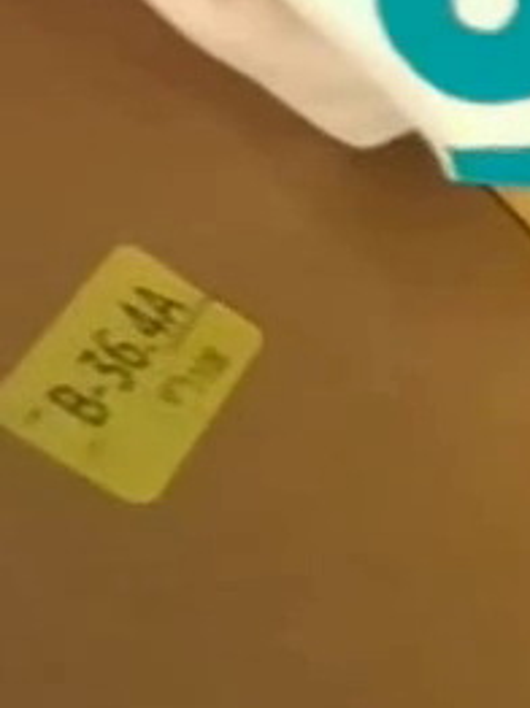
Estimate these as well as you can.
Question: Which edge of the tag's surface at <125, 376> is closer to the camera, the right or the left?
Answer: Left.

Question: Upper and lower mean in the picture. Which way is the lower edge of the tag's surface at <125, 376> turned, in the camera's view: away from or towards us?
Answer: Towards.

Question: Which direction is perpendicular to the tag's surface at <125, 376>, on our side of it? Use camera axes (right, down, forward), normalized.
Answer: (0.59, -0.50, -0.64)

